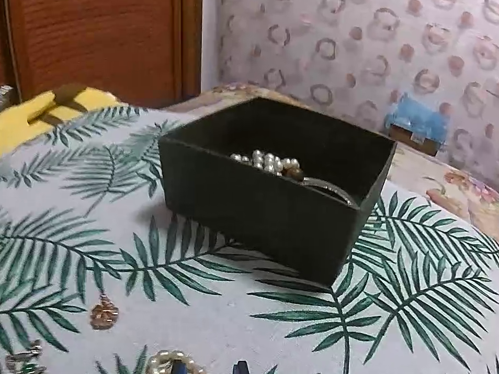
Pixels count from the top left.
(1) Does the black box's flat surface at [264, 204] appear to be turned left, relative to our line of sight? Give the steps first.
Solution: Normal (right, down, forward): (-0.52, 0.43, -0.74)
Result: yep
